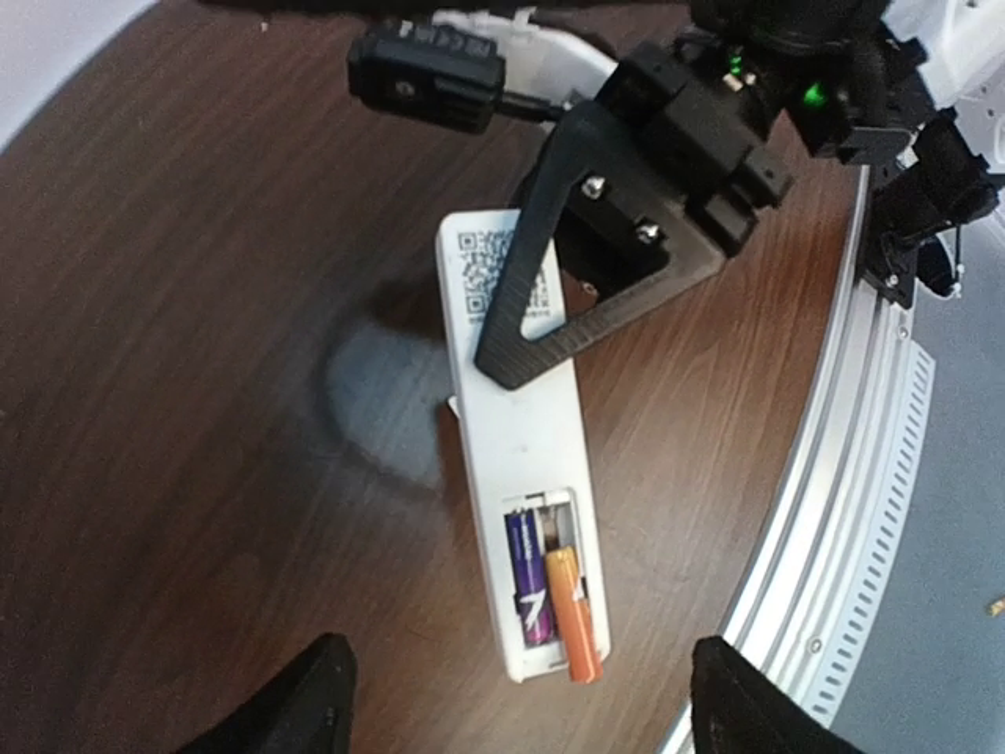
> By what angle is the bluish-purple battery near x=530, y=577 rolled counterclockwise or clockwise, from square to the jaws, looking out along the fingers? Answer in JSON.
{"direction": "CCW", "degrees": 9}
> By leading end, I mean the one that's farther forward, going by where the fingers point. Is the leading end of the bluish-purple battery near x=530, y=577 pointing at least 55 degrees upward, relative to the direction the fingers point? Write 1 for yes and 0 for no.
1
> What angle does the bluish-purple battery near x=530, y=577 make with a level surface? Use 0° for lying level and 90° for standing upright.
12 degrees
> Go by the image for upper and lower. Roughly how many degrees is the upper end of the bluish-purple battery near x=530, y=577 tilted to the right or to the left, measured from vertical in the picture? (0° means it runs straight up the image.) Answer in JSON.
{"direction": "left", "degrees": 8}
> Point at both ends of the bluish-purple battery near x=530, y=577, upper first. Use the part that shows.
x=520, y=511 and x=540, y=644
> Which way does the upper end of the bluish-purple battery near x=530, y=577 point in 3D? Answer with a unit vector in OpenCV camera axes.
x=-0.14, y=-0.99, z=0.04
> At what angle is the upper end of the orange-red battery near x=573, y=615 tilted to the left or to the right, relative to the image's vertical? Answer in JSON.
{"direction": "left", "degrees": 14}
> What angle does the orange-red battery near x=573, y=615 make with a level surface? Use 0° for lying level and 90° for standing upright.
0 degrees
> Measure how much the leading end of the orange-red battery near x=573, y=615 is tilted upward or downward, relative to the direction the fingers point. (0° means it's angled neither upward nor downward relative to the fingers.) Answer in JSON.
{"direction": "up", "degrees": 54}
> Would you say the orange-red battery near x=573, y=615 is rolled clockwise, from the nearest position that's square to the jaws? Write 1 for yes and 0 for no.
0
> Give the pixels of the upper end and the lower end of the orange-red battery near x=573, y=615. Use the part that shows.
x=556, y=549 and x=589, y=682
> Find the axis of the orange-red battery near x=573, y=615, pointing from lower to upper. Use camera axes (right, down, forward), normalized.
x=-0.23, y=-0.95, z=0.23
